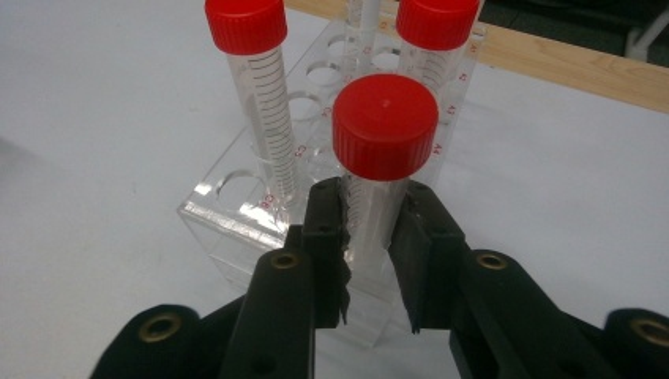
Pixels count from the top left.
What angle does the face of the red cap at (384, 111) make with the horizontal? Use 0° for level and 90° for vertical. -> 3°
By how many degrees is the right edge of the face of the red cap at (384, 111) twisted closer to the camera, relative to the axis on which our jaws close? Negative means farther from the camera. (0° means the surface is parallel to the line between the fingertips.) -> 3
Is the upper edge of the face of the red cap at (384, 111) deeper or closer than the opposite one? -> deeper
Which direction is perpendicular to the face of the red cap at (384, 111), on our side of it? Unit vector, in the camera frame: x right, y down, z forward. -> x=-0.04, y=-0.54, z=-0.84
